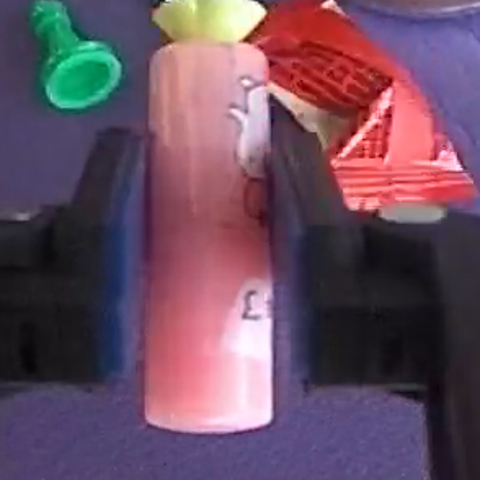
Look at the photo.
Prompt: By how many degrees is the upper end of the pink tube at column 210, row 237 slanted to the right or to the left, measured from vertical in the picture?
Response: 0 degrees

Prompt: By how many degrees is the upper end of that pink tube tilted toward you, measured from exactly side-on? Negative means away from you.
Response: -7

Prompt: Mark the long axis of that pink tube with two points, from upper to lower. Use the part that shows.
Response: column 209, row 41 and column 210, row 432

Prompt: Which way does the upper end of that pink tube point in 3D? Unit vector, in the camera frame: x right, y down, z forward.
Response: (-0.01, -0.99, 0.12)

